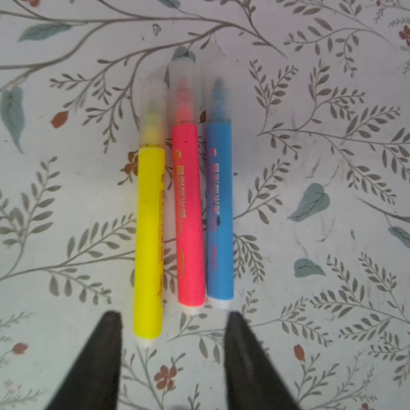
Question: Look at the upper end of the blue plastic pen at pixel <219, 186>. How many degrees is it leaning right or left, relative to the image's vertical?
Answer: 0°

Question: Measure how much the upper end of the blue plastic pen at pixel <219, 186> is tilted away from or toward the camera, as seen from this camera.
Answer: 0°

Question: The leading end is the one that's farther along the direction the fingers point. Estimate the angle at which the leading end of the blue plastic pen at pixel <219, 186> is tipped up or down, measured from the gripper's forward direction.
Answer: 58° up

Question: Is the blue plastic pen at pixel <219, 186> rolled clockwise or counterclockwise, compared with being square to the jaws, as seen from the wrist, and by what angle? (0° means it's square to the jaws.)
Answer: 1° clockwise

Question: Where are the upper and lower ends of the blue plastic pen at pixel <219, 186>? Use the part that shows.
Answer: <219, 78> and <220, 302>

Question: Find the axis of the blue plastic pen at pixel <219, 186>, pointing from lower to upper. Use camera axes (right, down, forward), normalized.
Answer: [0.01, -1.00, -0.06]

